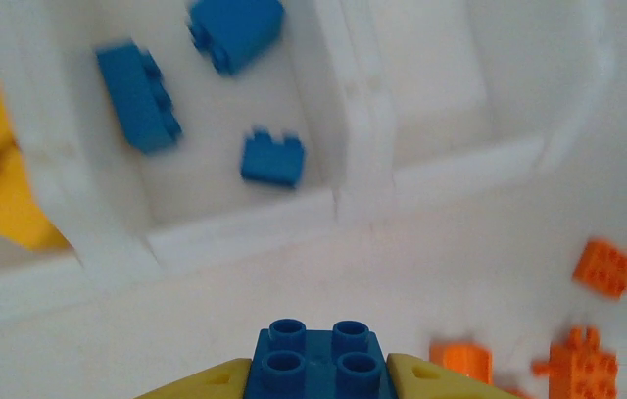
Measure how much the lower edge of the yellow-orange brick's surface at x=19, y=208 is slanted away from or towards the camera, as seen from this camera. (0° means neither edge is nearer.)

0 degrees

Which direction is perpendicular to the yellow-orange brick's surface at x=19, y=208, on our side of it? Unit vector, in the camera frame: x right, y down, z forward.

x=0.19, y=-0.03, z=-0.98

